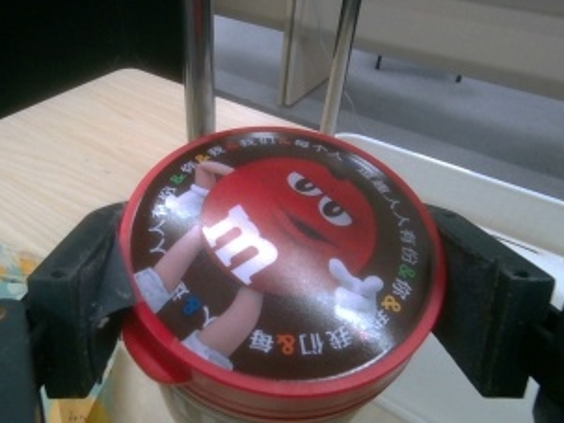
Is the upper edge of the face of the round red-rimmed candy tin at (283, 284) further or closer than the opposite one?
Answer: Further
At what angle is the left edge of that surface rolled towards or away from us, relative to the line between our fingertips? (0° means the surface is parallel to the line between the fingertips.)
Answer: Towards by 2°
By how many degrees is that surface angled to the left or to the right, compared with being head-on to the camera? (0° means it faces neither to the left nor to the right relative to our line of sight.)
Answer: Right by 9°
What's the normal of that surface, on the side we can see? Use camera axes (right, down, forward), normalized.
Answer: (0.14, -0.59, -0.80)
